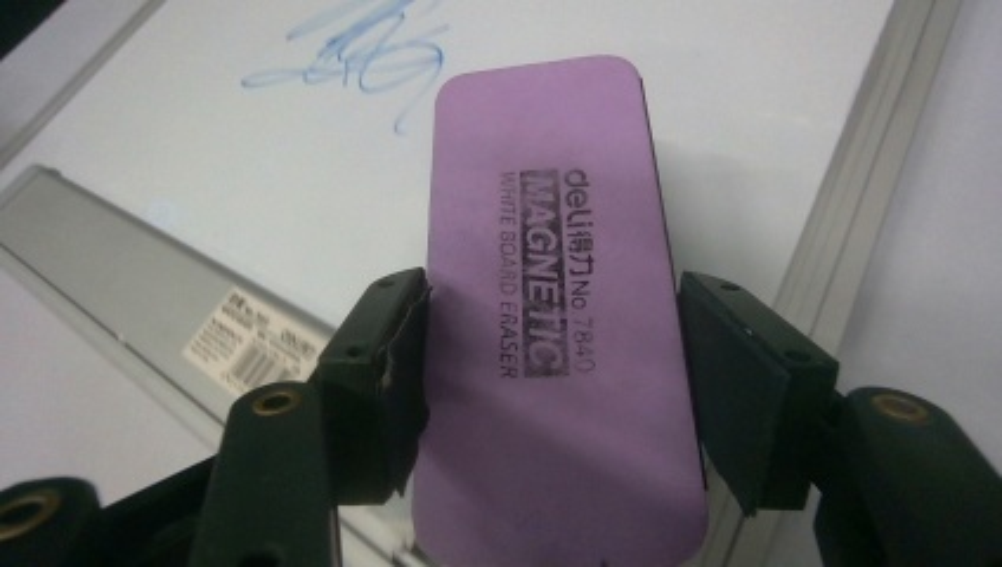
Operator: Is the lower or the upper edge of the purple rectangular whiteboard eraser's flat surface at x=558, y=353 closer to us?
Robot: Lower.
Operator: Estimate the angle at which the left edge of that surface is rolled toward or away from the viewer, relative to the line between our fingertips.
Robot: 11° away.
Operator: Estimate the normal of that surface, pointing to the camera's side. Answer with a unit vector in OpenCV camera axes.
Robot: x=-0.18, y=-0.36, z=-0.91
